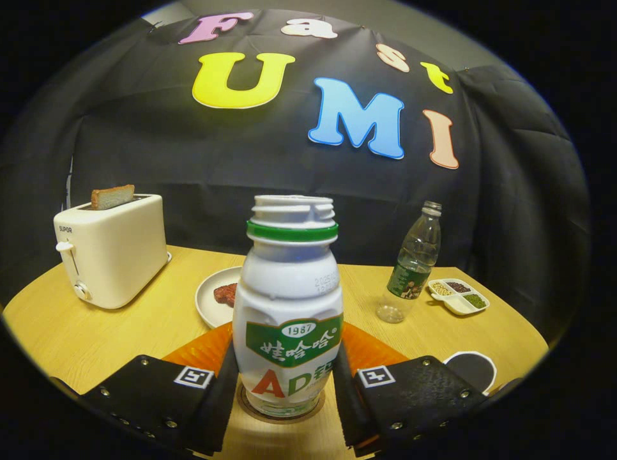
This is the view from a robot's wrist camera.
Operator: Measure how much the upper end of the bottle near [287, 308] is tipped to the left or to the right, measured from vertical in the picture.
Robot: 5 degrees to the right
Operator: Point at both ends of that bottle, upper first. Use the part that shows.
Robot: [296, 195] and [276, 417]
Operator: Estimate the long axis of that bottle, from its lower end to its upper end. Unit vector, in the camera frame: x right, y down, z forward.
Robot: [0.08, -1.00, 0.00]
